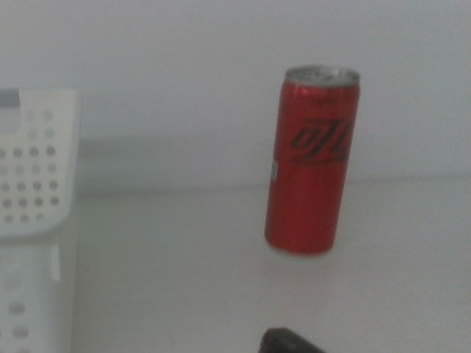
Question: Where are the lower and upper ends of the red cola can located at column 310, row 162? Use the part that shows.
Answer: column 296, row 253 and column 324, row 67

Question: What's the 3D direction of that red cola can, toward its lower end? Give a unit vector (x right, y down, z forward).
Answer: [-0.04, 0.86, 0.51]

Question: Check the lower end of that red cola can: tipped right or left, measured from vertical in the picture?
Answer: left

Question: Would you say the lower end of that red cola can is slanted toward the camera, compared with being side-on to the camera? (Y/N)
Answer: N

